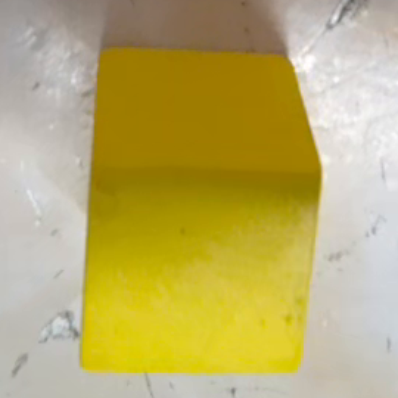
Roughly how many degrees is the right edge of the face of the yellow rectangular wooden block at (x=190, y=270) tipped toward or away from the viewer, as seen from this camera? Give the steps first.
Normal (right, down, forward): [0.06, 0.57, -0.82]
Result: 4° away.
